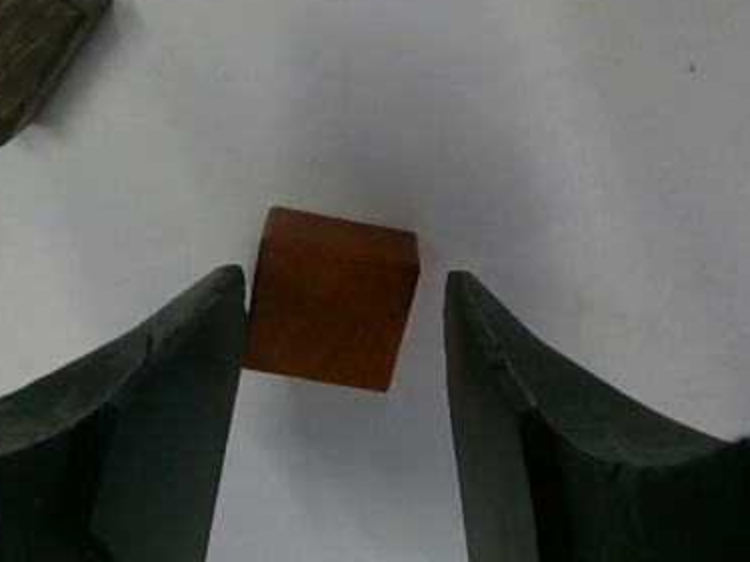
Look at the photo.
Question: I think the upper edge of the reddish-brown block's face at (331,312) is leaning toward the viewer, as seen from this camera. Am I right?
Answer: Yes.

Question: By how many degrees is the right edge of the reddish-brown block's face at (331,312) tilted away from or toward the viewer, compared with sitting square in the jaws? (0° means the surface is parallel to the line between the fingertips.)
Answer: 0 degrees.

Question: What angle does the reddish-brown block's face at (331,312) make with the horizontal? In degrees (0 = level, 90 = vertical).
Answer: 2 degrees.

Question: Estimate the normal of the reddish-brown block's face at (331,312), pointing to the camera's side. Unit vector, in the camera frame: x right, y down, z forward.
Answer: (-0.01, 0.47, -0.88)

